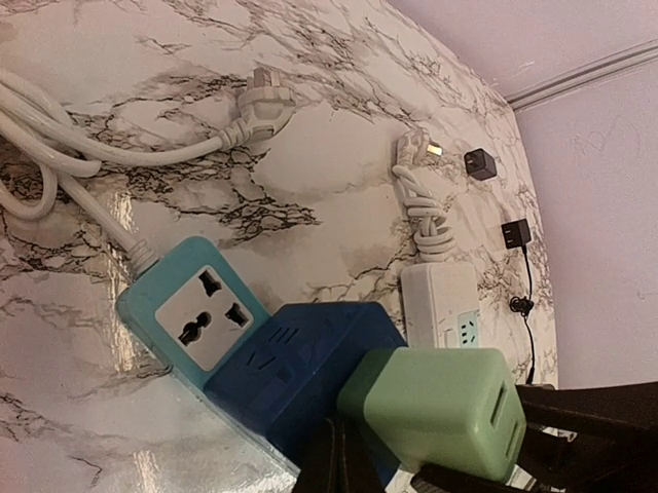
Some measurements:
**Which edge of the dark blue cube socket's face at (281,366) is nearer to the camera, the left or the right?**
right

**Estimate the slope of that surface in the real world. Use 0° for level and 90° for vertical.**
84 degrees

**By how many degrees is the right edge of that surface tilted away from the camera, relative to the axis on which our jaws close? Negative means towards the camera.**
-28

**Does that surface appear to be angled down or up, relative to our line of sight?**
up

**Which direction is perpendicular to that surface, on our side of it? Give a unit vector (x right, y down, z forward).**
(-0.50, -0.79, -0.35)

